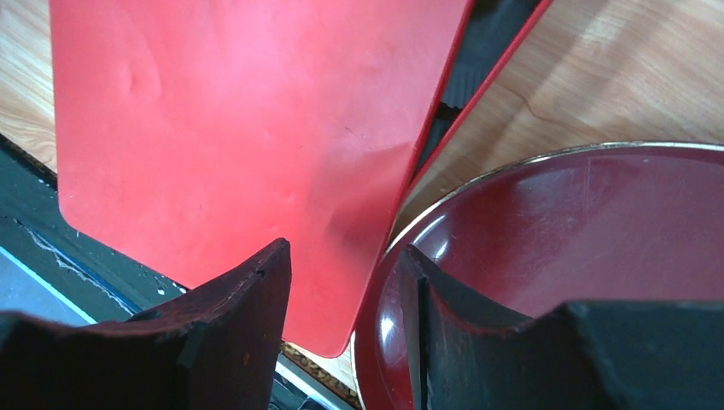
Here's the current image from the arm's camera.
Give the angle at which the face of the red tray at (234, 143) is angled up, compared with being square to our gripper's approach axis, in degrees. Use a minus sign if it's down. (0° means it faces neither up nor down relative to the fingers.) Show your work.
Normal (right, down, forward): (-0.30, 0.28, -0.91)
Fingers: (0.00, -0.77, 0.64)
Result: 33
